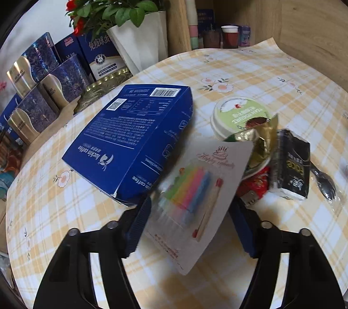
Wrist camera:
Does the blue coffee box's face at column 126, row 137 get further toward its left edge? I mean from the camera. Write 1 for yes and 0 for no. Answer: 1
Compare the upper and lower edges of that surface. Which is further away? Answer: upper
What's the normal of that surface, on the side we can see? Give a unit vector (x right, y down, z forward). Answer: (-0.19, -0.59, -0.79)
